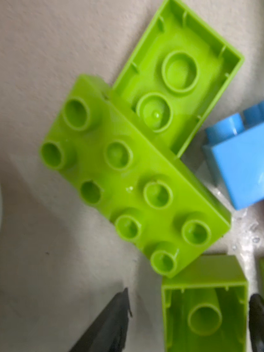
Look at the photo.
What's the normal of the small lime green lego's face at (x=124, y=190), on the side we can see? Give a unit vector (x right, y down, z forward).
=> (-0.35, 0.24, -0.91)
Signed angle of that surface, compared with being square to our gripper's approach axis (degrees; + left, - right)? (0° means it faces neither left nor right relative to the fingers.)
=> 7
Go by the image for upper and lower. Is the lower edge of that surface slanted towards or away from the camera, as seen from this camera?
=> away
